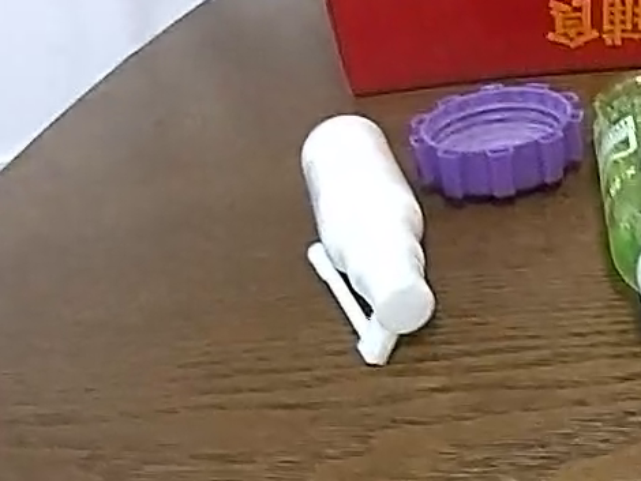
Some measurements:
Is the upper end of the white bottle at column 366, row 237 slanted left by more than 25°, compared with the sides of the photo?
No.
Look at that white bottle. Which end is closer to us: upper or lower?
The lower end.
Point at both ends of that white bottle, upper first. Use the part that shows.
column 338, row 114 and column 399, row 360
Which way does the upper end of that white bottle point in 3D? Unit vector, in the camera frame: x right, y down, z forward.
(-0.15, -0.66, 0.74)
